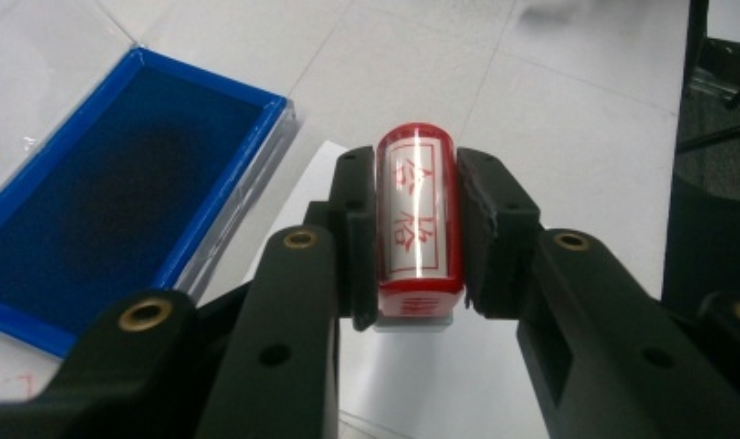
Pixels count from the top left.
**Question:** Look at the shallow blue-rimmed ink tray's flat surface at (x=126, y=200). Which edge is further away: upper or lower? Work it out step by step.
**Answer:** Normal (right, down, forward): [0.02, -0.41, -0.91]
Result: The upper edge.

